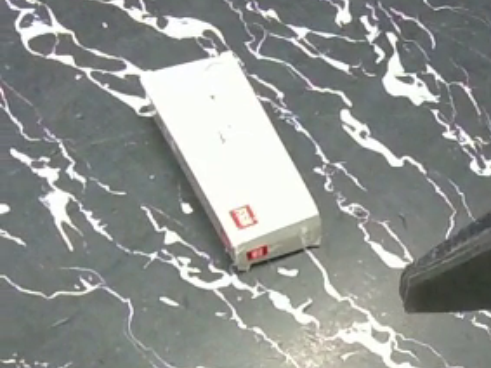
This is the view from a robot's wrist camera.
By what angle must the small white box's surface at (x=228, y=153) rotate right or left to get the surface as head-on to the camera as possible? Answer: turn it right by 1 degree
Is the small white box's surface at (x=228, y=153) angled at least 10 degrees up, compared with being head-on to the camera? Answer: yes
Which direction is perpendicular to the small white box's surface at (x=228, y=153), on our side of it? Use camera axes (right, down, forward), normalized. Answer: [0.00, -0.44, -0.90]
